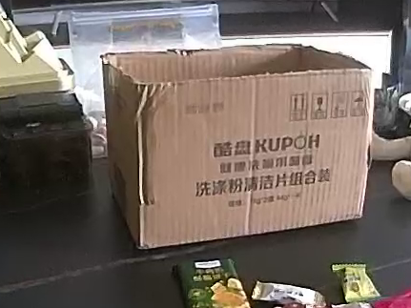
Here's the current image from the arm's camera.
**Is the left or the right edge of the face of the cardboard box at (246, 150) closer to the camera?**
The left edge

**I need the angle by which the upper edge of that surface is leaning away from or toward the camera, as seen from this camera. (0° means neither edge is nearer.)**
Toward the camera by 22 deg

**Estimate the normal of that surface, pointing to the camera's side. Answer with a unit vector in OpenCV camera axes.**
[0.32, 0.35, -0.88]

